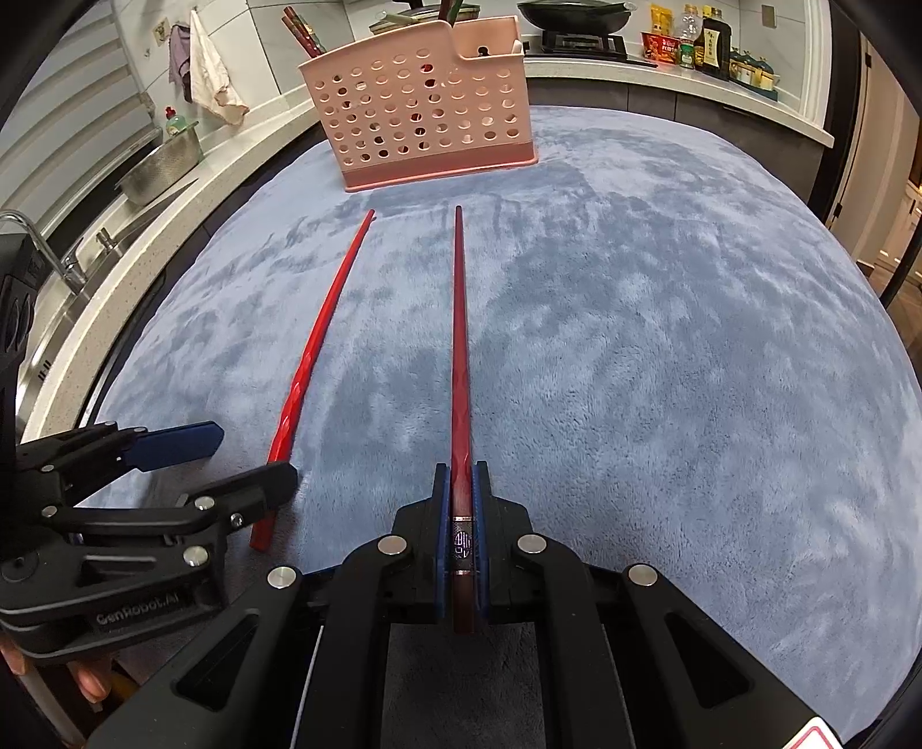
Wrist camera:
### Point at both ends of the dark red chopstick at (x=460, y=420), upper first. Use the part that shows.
(x=458, y=206) and (x=463, y=633)

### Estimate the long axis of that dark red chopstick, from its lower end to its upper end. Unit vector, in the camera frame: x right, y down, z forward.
[-0.01, -0.79, 0.62]

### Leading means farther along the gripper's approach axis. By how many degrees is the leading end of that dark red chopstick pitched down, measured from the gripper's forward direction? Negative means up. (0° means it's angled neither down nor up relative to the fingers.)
-39

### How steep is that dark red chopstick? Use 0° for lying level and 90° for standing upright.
3 degrees.

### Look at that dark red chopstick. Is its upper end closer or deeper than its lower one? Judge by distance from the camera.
Deeper.

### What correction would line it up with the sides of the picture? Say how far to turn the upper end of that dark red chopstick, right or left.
Turn it 1 degree right.

